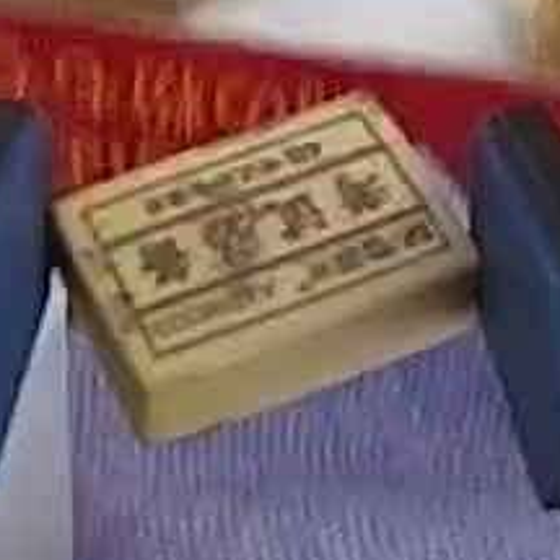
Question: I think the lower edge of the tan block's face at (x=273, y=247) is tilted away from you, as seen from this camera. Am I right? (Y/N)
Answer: N

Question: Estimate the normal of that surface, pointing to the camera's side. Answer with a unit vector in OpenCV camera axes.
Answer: [-0.07, -0.72, -0.69]

